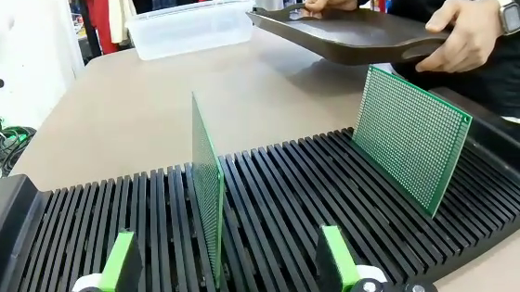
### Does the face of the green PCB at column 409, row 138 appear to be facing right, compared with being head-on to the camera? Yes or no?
no

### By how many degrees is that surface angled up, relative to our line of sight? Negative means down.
0

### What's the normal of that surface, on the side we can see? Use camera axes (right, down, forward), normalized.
(-0.95, 0.01, -0.30)

